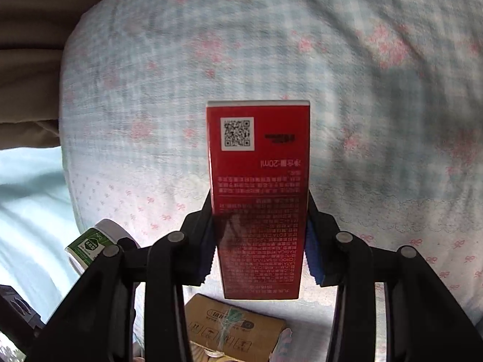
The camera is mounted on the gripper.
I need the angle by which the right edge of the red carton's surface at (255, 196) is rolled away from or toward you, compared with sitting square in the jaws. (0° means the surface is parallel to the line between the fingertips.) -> toward me by 3°
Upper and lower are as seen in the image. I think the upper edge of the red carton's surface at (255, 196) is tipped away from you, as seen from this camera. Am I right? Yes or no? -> no
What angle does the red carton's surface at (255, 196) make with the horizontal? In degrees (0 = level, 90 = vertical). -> 20°
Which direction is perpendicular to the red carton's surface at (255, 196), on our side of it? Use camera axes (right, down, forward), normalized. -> x=-0.11, y=0.34, z=-0.93
